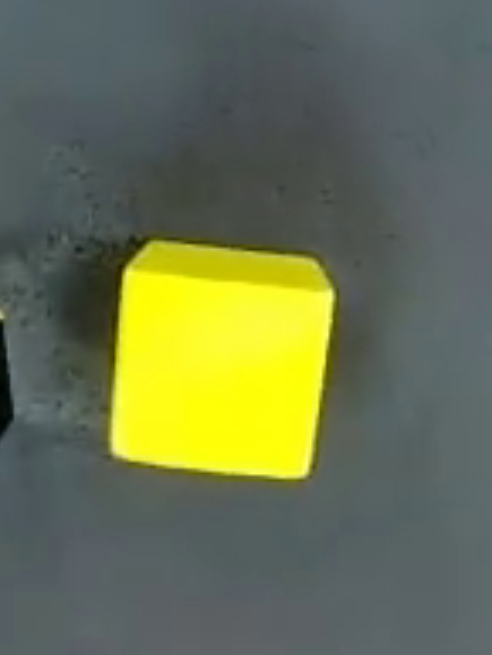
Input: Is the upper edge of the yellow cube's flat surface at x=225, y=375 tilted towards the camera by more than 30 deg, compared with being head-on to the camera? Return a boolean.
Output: false
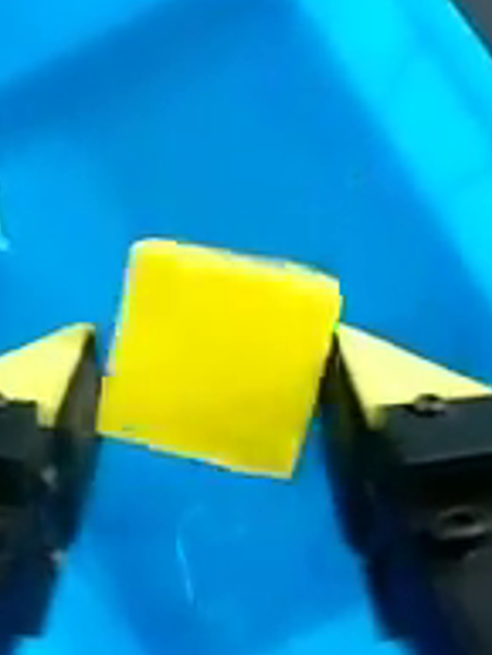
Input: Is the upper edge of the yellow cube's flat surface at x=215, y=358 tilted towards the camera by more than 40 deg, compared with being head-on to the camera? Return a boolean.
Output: false
